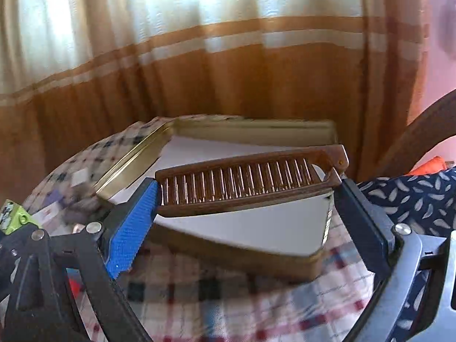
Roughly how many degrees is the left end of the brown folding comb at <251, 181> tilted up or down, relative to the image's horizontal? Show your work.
Ends: left <154, 194>; right <347, 159>
Result: 10 degrees down
